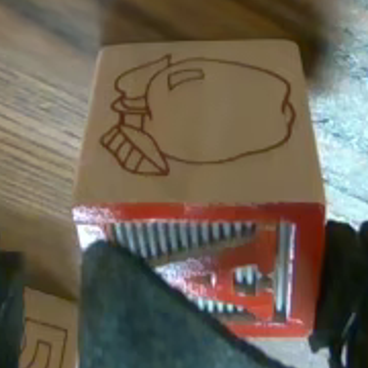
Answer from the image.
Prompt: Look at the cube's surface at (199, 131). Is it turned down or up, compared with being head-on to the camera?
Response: Up

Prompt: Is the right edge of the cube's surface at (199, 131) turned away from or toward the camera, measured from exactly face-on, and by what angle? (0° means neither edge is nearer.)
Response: 2 degrees toward the camera

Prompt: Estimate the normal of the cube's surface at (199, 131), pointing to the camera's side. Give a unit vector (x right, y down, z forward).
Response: (-0.04, -0.63, -0.77)

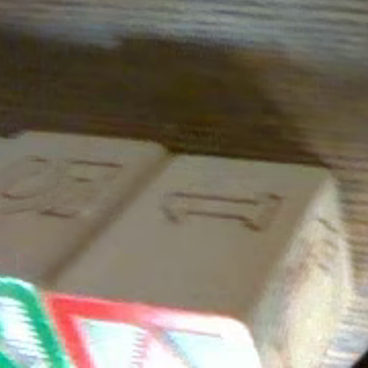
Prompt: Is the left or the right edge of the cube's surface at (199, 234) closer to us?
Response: The right edge

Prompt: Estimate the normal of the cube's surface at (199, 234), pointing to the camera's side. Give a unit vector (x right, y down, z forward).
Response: (-0.18, -0.77, -0.61)

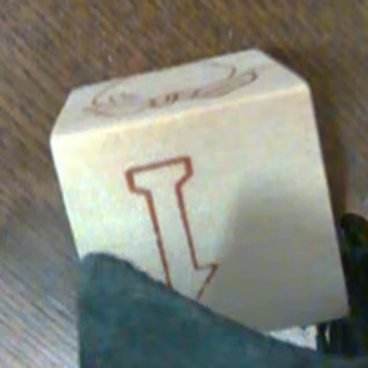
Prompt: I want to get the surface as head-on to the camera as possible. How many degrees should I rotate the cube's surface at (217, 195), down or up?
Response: Turn it 21 degrees up

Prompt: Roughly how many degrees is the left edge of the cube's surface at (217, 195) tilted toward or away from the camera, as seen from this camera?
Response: 7 degrees toward the camera

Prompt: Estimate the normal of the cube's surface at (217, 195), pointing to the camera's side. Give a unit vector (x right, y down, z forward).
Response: (0.06, 0.34, -0.94)

